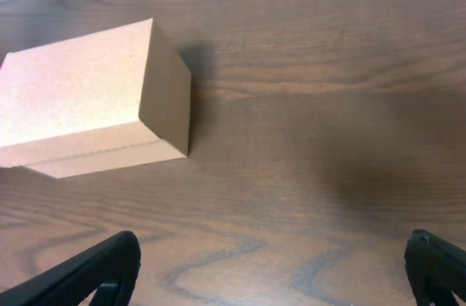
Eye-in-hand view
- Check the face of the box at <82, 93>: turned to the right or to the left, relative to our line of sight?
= To the left.
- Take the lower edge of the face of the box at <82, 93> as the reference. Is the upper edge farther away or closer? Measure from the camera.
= Farther away.
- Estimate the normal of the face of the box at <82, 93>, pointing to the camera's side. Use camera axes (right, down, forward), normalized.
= (-0.32, -0.38, -0.87)
